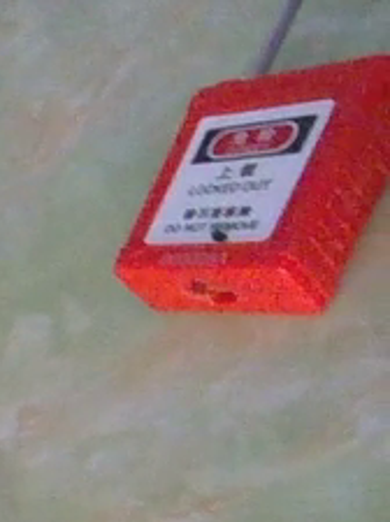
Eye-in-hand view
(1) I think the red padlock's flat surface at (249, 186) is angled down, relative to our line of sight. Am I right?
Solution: no
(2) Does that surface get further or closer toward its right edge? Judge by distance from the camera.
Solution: closer
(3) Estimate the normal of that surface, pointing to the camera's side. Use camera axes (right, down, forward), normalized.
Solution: x=-0.43, y=-0.51, z=-0.74
